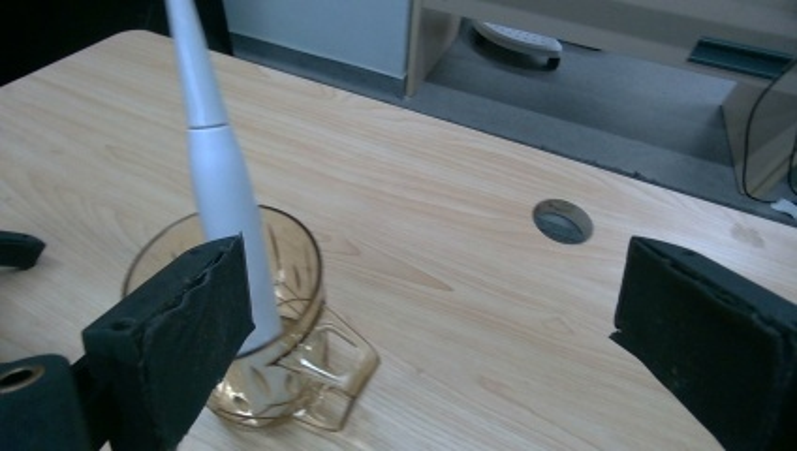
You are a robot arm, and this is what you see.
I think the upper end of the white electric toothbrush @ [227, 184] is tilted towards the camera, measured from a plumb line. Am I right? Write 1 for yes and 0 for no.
0
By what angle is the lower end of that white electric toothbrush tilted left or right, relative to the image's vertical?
18° right
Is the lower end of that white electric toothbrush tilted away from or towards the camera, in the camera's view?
away from the camera
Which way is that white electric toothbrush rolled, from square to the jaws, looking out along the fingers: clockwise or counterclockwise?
counterclockwise
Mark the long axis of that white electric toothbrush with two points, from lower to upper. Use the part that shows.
[278, 341] and [167, 0]
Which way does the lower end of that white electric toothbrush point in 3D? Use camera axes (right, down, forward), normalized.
(0.15, 0.91, 0.37)
